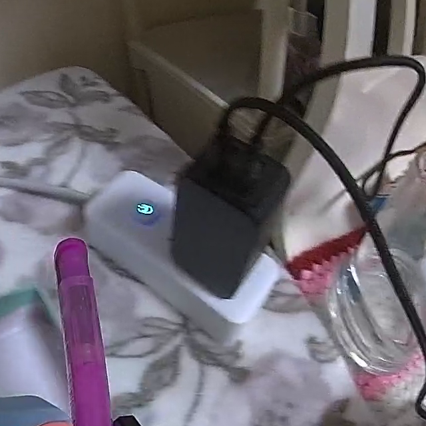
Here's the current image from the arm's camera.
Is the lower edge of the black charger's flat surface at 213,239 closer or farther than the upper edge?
Farther

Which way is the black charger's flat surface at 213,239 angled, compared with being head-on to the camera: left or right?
Left

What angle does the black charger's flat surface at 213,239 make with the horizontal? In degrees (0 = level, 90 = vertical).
87°

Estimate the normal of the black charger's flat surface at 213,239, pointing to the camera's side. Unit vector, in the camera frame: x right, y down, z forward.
[-0.51, 0.61, -0.61]

